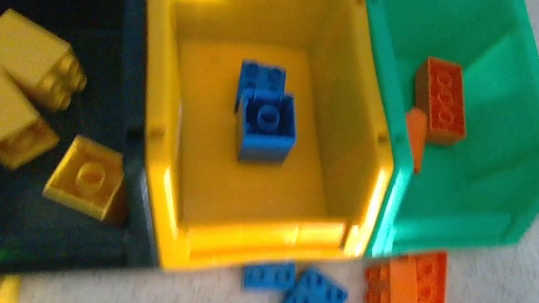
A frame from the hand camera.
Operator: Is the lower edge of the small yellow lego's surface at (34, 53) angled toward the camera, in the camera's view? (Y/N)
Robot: Y
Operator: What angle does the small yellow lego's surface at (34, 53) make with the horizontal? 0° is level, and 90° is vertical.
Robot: 2 deg
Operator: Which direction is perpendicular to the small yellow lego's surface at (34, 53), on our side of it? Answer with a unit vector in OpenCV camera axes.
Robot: x=0.20, y=-0.38, z=-0.90
